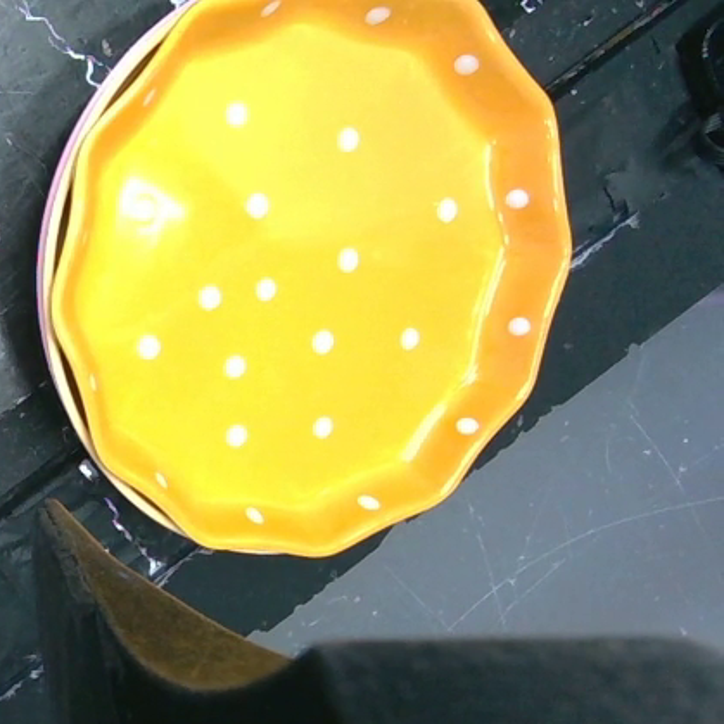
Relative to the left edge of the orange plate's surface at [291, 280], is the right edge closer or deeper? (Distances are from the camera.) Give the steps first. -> Normal (right, down, forward): x=0.64, y=0.15, z=-0.76
Result: deeper
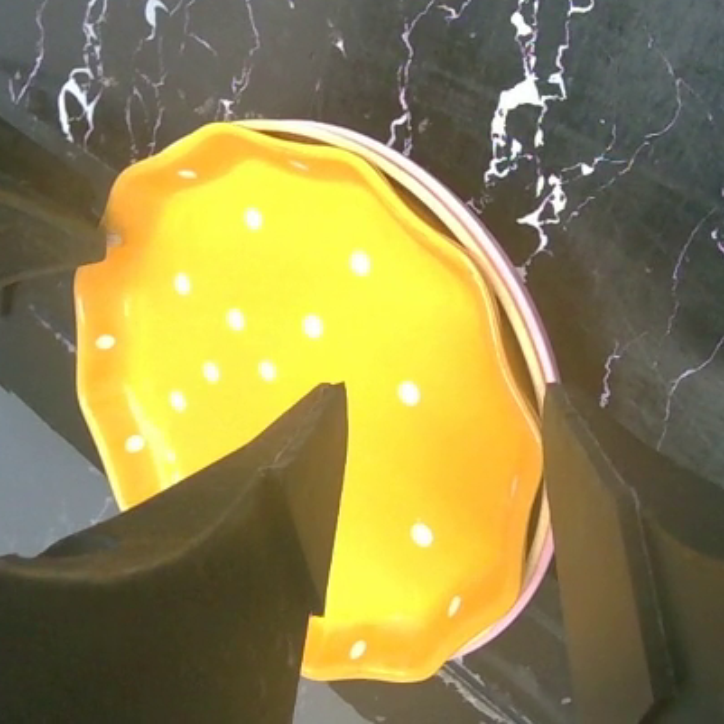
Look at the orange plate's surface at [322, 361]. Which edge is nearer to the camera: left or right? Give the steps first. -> Normal (right, down, forward): x=-0.57, y=0.30, z=-0.77
Result: the right edge
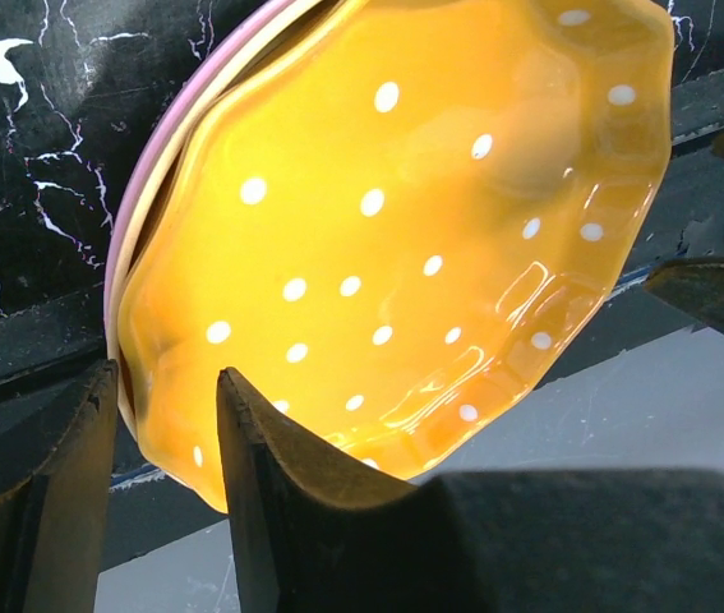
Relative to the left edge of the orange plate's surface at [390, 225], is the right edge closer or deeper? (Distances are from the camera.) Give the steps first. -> Normal (right, down, forward): x=0.60, y=0.50, z=-0.63
Result: deeper
